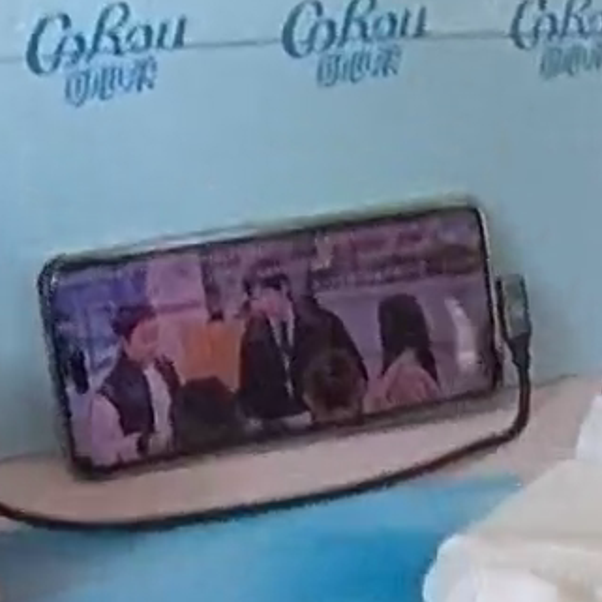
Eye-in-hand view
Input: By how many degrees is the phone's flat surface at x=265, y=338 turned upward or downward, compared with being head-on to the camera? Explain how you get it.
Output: Normal (right, down, forward): [0.33, 0.04, -0.94]
Result: 4° downward.
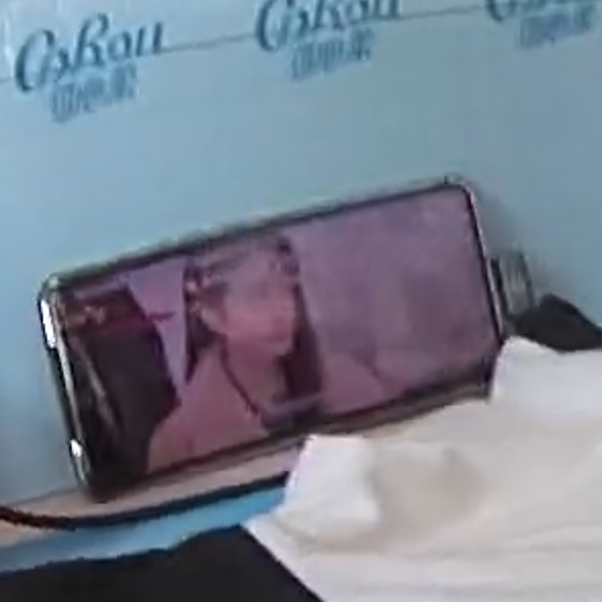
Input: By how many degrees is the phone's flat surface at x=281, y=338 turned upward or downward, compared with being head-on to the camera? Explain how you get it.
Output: Normal (right, down, forward): [0.18, -0.12, -0.98]
Result: 6° upward.
